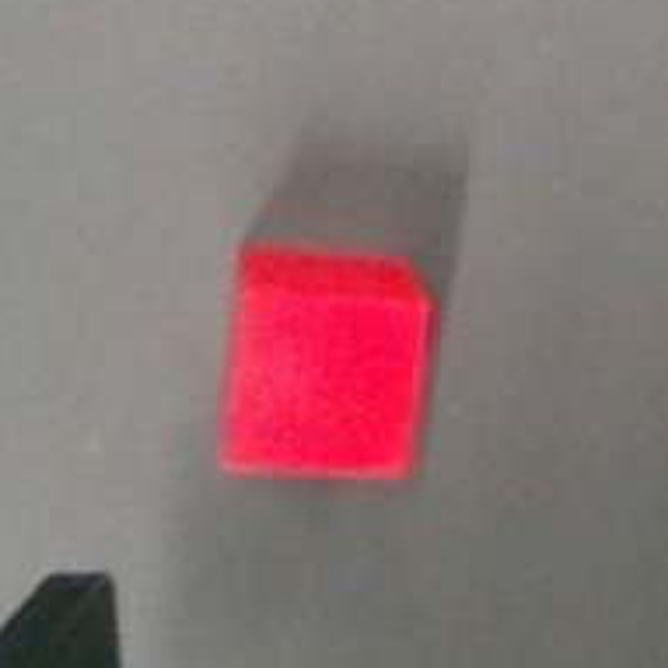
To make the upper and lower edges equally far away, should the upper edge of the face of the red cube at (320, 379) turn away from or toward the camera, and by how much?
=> Turn it 20° away from the camera.
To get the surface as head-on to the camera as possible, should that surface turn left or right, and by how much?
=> Turn it 3° left.
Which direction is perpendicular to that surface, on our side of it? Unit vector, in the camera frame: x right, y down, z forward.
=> (0.05, 0.31, -0.95)
